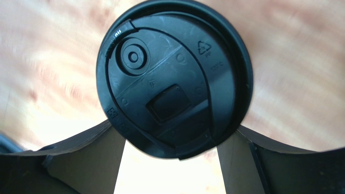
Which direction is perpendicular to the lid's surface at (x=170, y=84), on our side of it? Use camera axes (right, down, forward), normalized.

(-0.18, 0.25, -0.95)

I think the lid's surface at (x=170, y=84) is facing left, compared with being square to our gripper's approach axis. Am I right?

yes

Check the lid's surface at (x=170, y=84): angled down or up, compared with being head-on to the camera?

down

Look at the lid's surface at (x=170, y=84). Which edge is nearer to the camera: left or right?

the right edge

